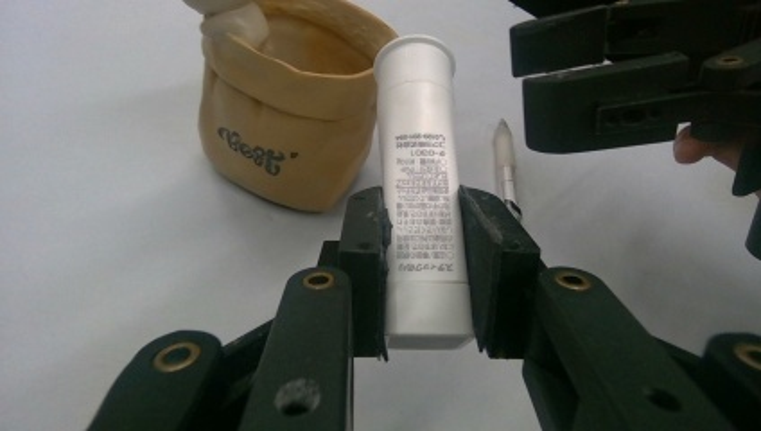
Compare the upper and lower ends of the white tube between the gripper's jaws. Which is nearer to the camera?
the lower end
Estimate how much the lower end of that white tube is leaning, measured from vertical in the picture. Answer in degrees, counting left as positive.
-4
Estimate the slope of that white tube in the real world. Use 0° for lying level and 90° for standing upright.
18°
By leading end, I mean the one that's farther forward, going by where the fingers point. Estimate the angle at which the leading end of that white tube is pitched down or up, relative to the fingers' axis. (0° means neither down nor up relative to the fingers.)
51° up
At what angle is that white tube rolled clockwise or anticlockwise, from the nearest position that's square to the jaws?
2° anticlockwise
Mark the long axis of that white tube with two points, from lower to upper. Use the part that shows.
x=431, y=348 and x=408, y=36
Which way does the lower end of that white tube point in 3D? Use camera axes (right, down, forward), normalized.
(0.03, 0.93, -0.36)
